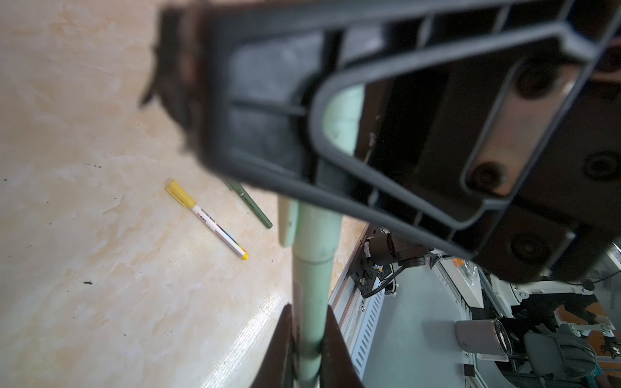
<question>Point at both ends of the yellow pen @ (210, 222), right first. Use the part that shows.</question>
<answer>(248, 258) and (168, 183)</answer>
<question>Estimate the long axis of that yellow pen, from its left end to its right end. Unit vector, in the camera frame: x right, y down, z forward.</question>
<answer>(0.66, 0.70, 0.27)</answer>
